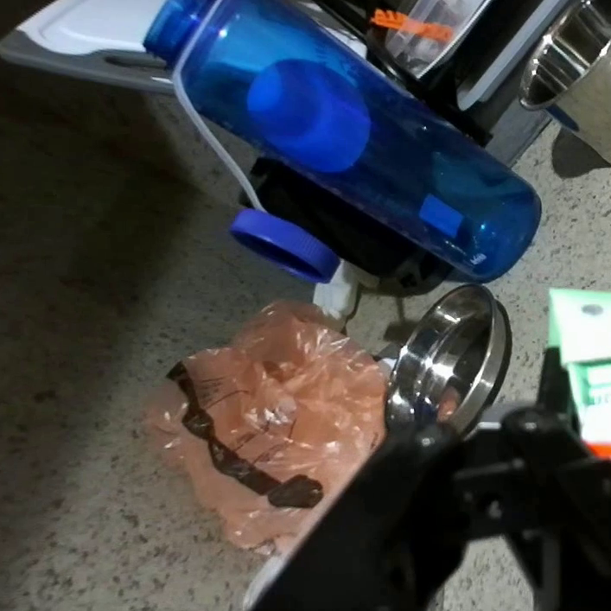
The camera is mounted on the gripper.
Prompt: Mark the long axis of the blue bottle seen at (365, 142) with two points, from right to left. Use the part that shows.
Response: (527, 246) and (160, 10)

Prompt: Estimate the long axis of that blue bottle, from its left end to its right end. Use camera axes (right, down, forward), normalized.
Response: x=0.88, y=0.45, z=0.16

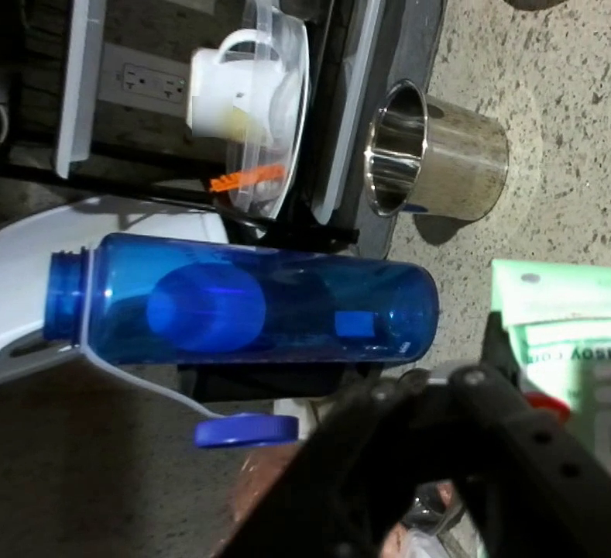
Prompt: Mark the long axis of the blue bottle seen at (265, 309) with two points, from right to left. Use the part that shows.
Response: (437, 317) and (46, 298)

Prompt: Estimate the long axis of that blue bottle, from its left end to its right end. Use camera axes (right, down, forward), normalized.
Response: x=0.97, y=0.08, z=0.23

